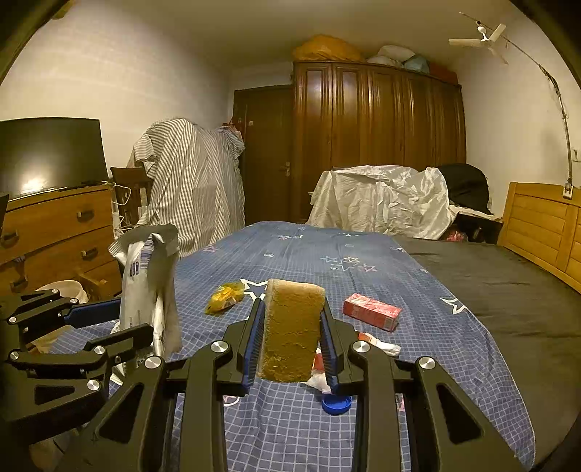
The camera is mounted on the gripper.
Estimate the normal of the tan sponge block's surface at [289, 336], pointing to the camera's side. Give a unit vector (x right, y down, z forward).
[0.11, -0.18, -0.98]

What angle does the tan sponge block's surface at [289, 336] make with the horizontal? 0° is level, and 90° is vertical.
66°

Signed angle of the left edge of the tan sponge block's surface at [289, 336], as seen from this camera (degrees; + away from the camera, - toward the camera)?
-6

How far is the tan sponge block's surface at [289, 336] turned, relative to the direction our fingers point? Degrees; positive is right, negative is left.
6

